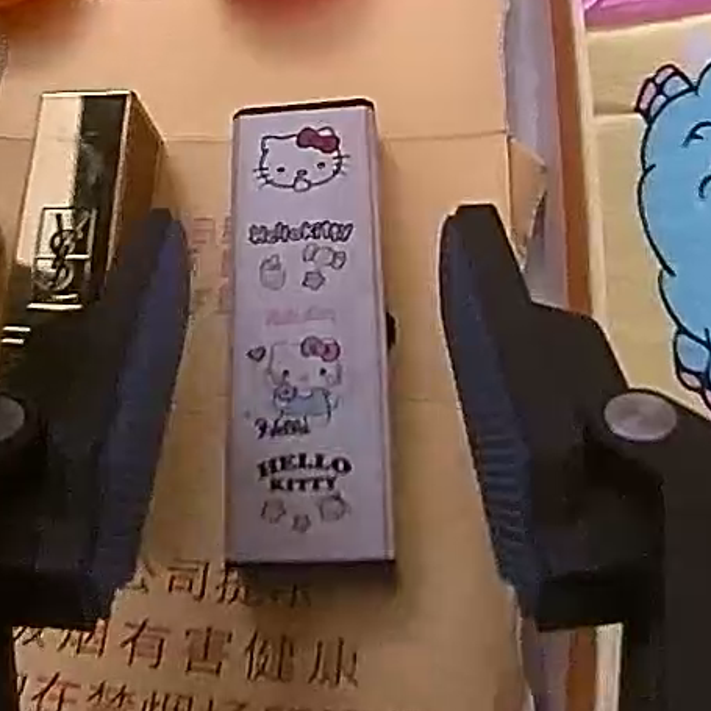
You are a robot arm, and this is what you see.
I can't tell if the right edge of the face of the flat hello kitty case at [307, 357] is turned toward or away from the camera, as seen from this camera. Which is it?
toward

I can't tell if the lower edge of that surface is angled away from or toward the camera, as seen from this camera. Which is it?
toward

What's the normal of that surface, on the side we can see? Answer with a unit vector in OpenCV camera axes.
(-0.12, -0.27, -0.95)

